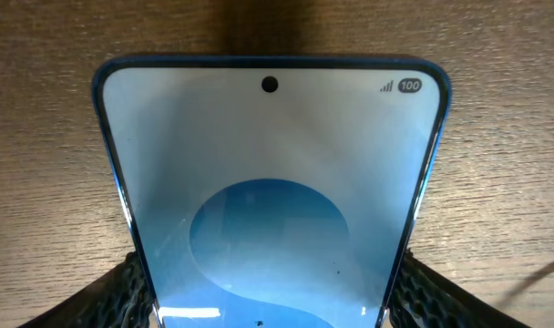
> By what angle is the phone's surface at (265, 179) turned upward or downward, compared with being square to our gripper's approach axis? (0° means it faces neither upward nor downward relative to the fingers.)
1 degree down.
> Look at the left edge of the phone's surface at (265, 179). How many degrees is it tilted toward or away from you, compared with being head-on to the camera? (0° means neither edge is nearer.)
2 degrees away.
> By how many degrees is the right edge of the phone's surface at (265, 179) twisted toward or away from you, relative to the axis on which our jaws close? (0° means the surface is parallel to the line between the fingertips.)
0 degrees.
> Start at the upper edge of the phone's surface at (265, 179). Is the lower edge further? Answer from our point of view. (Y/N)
Y
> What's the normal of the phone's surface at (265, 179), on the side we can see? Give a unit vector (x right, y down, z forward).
x=0.01, y=0.46, z=-0.89
